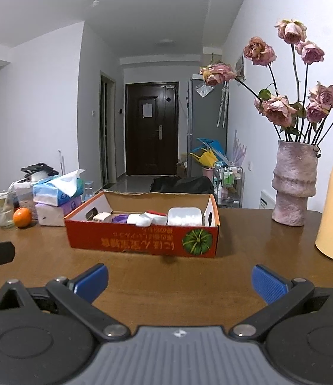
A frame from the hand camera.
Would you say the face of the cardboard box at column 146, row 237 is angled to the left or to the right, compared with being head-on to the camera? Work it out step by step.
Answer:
Normal (right, down, forward): x=-0.13, y=0.33, z=-0.94
Result: left
